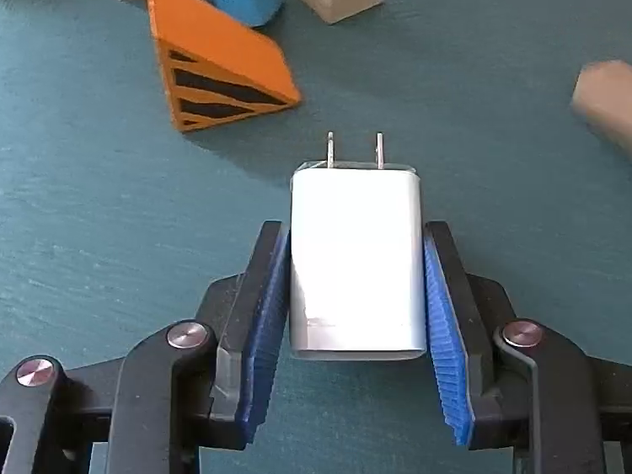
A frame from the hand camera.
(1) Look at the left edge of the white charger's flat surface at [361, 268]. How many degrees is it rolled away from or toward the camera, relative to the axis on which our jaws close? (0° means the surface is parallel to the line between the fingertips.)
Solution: 3 degrees toward
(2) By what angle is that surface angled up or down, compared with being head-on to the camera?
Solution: 11 degrees up
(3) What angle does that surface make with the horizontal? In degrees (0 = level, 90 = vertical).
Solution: 10 degrees
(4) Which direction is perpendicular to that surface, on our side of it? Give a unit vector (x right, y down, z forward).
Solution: (-0.02, -0.25, -0.97)
